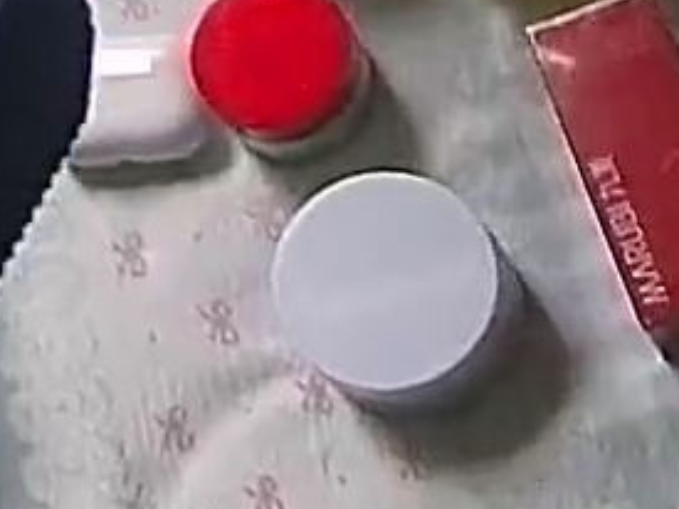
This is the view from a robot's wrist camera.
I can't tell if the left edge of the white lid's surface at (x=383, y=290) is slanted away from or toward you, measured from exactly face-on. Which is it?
Away.
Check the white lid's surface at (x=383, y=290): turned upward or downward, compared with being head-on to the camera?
Up.
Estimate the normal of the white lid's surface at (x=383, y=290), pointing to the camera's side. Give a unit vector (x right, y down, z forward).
[-0.28, -0.23, -0.93]
